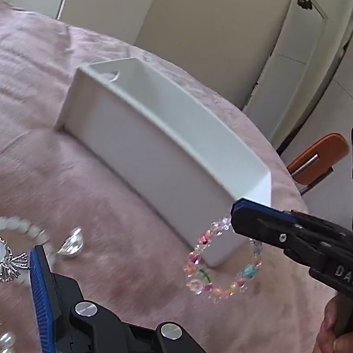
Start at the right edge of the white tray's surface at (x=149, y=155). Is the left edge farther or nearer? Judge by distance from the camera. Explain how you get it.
Normal (right, down, forward): [-0.37, 0.47, -0.80]
Result: Farther.
